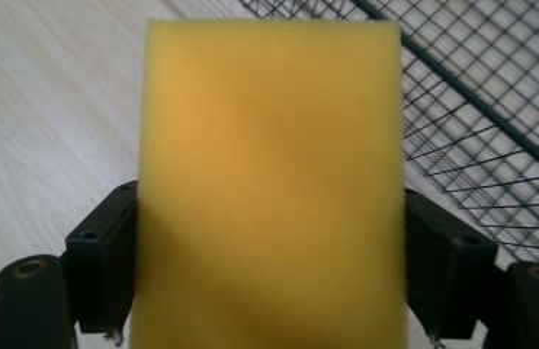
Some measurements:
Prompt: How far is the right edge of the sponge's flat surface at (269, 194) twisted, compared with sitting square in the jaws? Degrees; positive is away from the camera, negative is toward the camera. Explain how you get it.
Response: Normal (right, down, forward): (0.10, -0.04, -0.99)
Line between the fingertips: (0.99, 0.01, 0.13)
Result: -2

